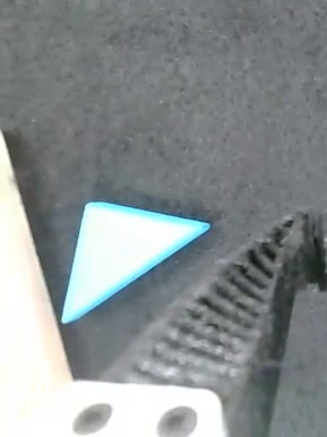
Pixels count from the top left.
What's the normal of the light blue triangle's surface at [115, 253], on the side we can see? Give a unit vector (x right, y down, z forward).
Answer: (-0.41, 0.07, -0.91)
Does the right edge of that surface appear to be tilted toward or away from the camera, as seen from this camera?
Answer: Toward the camera
